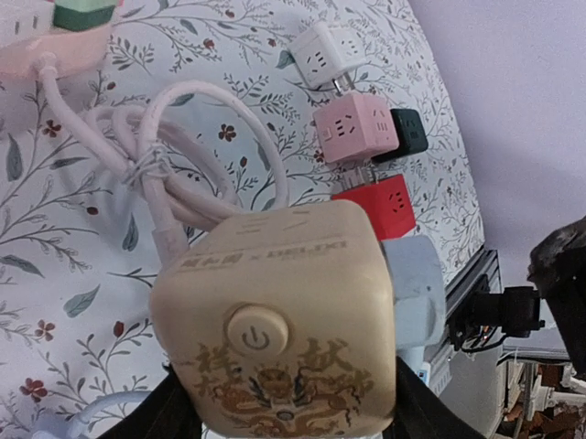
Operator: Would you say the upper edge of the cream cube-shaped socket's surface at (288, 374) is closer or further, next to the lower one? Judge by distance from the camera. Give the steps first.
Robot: Normal (right, down, forward): (-0.06, 0.22, -0.97)
Result: closer
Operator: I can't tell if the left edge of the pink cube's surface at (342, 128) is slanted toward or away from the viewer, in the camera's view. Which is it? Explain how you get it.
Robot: Normal (right, down, forward): (-0.73, 0.22, -0.64)
Result: away
